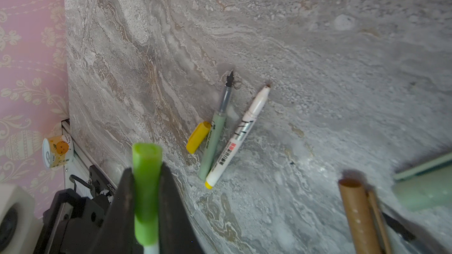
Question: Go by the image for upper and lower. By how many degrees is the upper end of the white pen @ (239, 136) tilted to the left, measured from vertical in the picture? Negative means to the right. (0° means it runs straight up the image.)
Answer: -31

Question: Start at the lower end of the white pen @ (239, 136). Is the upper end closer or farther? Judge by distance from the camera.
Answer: Closer.

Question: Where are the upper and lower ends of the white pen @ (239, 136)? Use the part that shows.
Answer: (269, 85) and (207, 188)

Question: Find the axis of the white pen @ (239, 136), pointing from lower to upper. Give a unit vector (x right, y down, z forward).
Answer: (0.44, -0.72, -0.54)

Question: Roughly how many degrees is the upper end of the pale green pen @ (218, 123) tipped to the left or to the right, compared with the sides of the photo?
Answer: 16 degrees to the right.

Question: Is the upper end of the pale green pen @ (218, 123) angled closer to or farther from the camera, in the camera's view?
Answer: Closer to the camera.

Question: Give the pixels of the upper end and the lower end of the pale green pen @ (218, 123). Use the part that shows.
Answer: (233, 71) and (201, 180)

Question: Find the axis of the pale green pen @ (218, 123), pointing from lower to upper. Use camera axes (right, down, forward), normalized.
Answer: (0.30, -0.82, -0.49)

